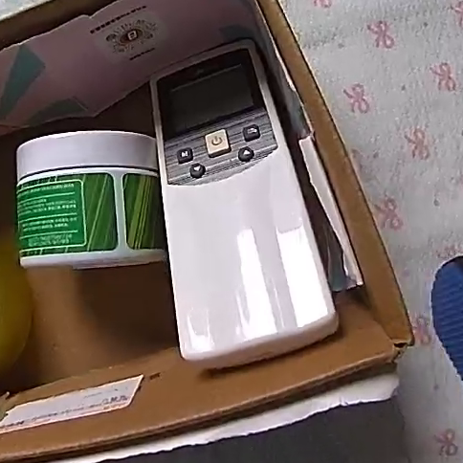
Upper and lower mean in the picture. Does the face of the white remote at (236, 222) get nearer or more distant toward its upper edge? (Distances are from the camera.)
More distant.
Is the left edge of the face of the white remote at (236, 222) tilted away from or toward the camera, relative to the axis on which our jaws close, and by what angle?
Away from the camera by 21 deg.
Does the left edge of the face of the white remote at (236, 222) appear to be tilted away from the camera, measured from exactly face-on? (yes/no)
Yes.
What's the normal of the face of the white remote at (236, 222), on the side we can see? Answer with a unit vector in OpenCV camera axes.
x=-0.29, y=-0.46, z=-0.84
